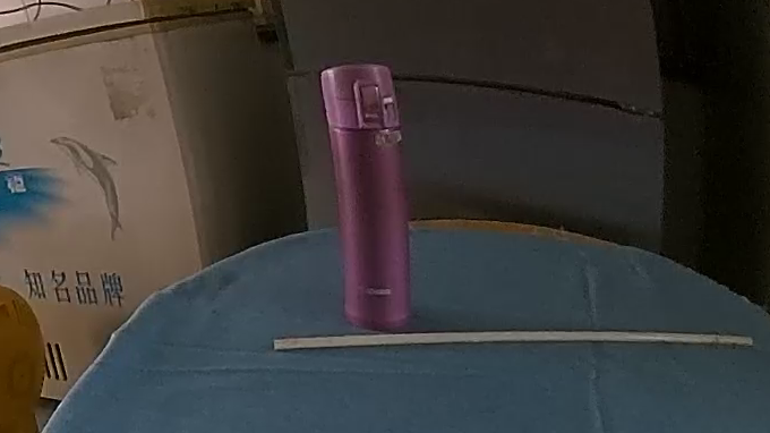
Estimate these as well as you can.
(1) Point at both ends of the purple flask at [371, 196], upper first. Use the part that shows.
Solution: [353, 64] and [376, 330]
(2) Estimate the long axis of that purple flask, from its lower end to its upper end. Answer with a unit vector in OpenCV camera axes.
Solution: (-0.01, -0.95, -0.31)
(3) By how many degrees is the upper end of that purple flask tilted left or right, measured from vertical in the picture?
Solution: left by 5 deg
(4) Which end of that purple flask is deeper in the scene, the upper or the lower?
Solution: lower
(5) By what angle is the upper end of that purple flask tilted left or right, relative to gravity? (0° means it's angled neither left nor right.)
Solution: left by 1 deg
